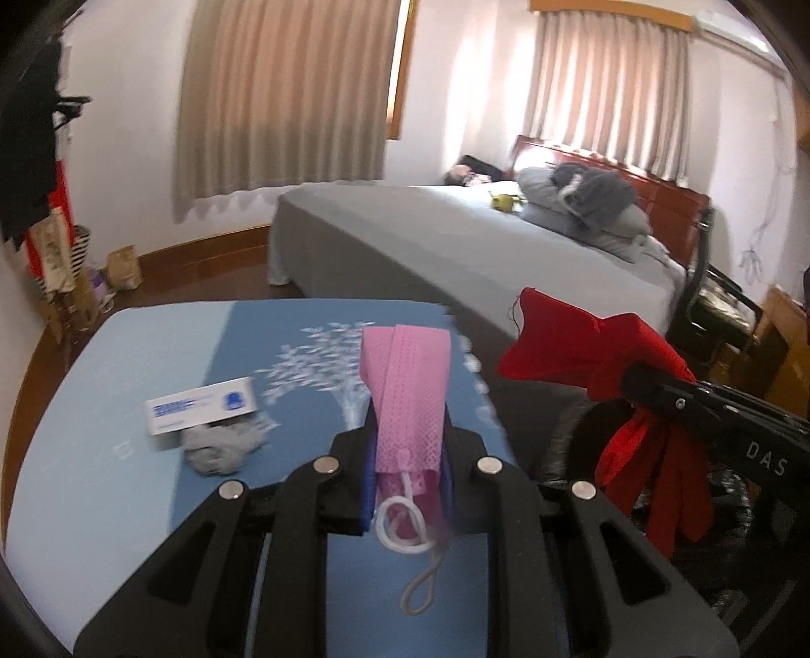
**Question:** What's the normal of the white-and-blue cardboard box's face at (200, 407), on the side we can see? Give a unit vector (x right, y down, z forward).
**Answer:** (0.43, -0.25, -0.87)

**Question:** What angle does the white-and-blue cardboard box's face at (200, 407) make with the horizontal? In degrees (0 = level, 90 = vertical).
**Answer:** 43°

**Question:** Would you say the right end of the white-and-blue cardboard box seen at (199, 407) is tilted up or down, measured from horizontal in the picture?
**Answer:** up

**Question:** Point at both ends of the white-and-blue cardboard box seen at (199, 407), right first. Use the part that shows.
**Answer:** (254, 391) and (145, 423)

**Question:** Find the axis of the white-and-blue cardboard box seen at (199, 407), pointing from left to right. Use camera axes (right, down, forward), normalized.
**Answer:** (0.84, -0.24, 0.48)

